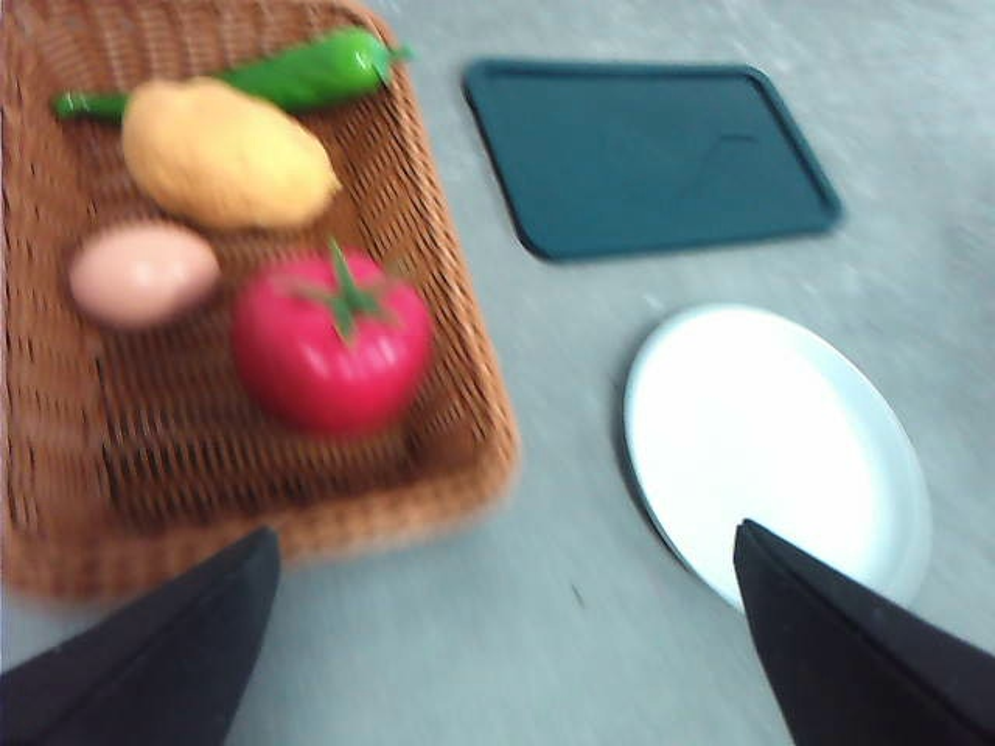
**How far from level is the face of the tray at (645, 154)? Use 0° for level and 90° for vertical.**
1 degree

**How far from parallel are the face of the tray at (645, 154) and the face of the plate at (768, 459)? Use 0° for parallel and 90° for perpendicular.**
2 degrees

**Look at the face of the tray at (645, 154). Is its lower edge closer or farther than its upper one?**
closer

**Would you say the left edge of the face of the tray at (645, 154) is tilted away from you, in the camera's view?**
no

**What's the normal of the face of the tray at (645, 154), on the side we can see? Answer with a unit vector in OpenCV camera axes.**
(0.28, -0.46, -0.84)

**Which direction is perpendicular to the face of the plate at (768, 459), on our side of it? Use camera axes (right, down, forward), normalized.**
(0.28, -0.43, -0.86)

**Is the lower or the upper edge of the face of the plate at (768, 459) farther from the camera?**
upper

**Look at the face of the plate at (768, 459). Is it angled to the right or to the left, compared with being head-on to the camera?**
right

